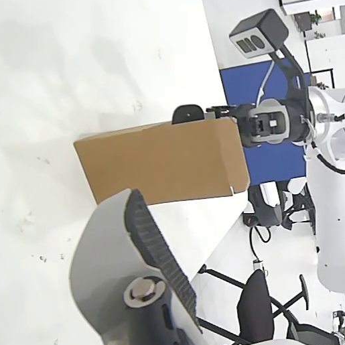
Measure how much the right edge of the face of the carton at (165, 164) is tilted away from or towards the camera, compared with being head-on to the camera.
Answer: 23° towards the camera
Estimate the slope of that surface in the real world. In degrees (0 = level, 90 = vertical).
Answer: 87°
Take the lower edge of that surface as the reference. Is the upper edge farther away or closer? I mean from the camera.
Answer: closer
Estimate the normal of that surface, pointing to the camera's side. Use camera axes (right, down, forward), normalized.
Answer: [-0.36, 0.26, -0.89]
